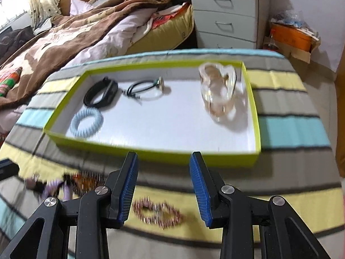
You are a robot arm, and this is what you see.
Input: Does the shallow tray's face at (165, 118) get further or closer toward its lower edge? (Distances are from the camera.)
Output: Closer
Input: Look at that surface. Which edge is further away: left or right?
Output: Left
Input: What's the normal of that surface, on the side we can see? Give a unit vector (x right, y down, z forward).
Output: (-0.13, -0.60, -0.79)
